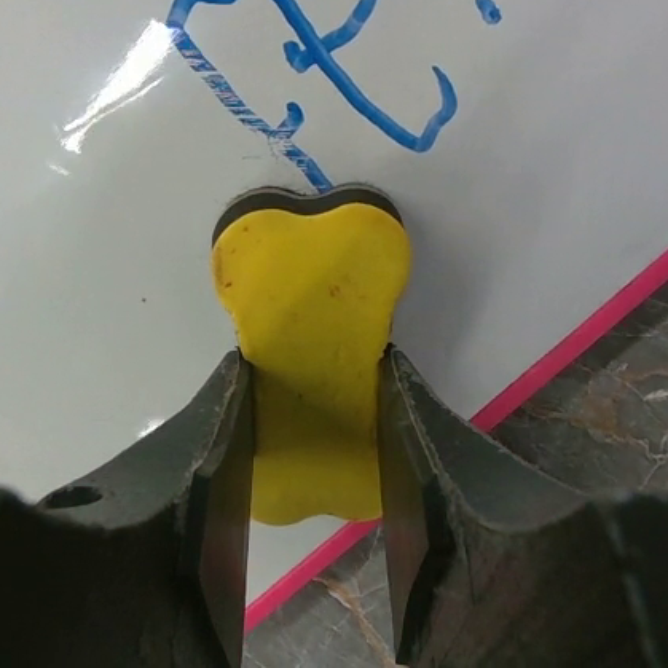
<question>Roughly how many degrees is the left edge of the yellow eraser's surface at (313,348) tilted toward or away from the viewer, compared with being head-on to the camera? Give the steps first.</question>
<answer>Normal (right, down, forward): (0.09, 0.33, -0.94)
Result: 4 degrees toward.</answer>
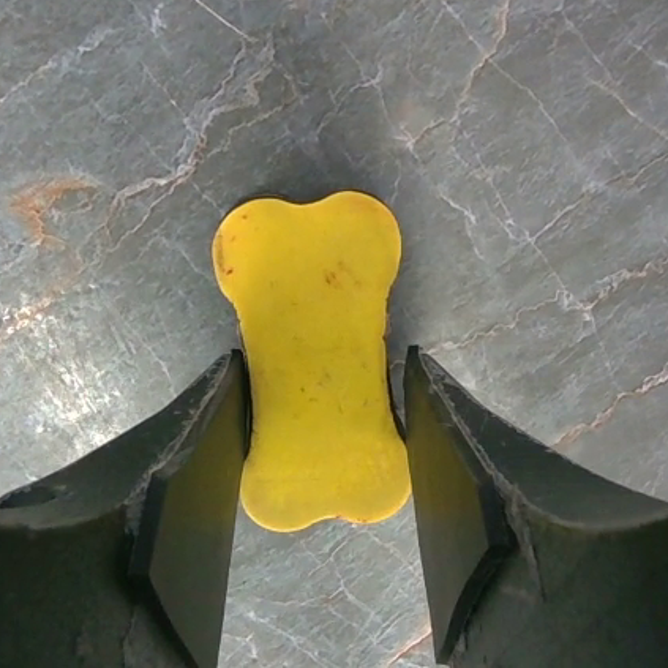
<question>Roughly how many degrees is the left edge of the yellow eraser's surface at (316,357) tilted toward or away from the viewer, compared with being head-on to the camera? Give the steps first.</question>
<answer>Normal (right, down, forward): (0.06, 0.20, -0.98)
Result: 2 degrees toward.</answer>
